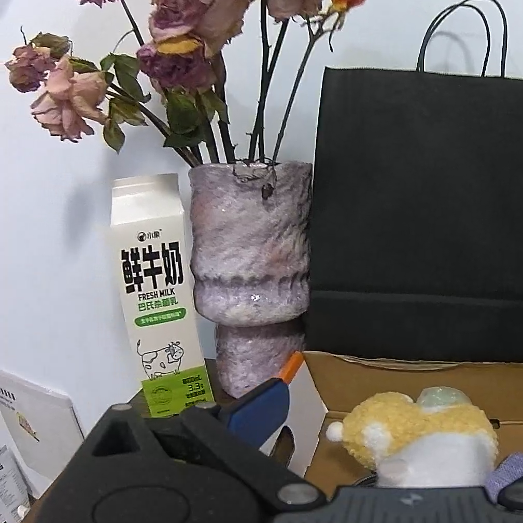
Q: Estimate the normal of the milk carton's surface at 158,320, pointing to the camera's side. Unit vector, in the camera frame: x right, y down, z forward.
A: (0.30, 0.17, -0.94)
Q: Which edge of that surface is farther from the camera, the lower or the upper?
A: The lower edge.
